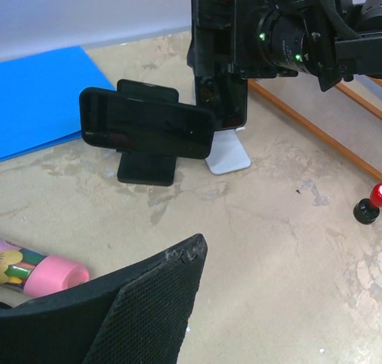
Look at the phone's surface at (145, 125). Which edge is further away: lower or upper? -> The lower edge
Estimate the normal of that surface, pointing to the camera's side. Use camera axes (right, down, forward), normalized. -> (-0.02, 0.57, -0.82)
